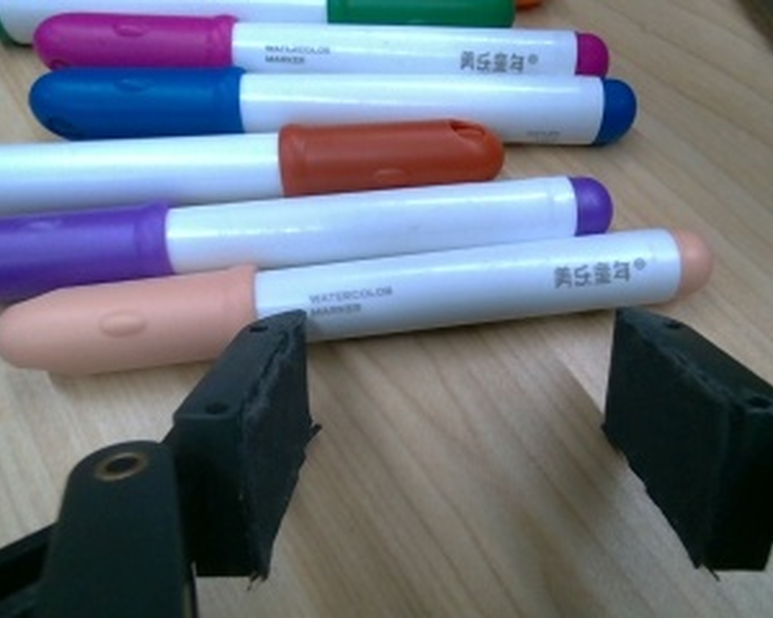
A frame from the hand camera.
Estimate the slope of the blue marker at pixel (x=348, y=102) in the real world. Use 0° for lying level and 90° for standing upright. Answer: 1°
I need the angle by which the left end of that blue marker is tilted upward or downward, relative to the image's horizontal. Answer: 1° up
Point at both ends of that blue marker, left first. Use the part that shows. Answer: (x=27, y=98) and (x=635, y=108)
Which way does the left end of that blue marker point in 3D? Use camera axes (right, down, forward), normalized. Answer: x=-1.00, y=0.00, z=-0.01
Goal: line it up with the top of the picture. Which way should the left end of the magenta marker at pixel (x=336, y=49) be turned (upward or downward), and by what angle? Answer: Turn it 1° down
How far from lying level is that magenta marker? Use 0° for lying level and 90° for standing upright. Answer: 1°
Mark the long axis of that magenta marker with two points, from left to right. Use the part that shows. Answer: (x=34, y=44) and (x=606, y=55)
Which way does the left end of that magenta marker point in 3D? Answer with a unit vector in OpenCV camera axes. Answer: x=-1.00, y=0.01, z=-0.02
